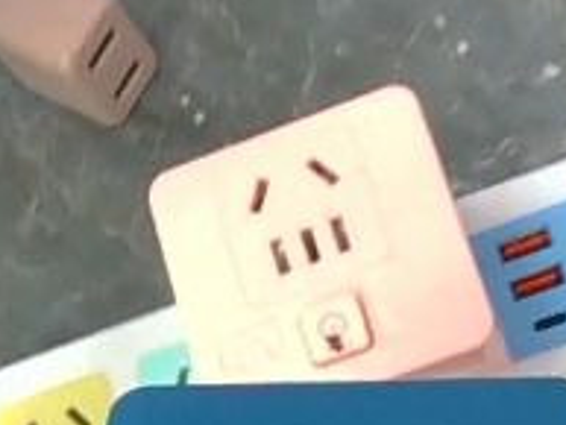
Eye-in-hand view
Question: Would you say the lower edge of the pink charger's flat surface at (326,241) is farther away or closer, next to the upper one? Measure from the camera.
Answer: closer

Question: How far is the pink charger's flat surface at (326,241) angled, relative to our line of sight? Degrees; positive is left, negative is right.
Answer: 14

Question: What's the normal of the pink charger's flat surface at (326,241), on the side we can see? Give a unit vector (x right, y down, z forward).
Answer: [-0.26, -0.39, -0.88]

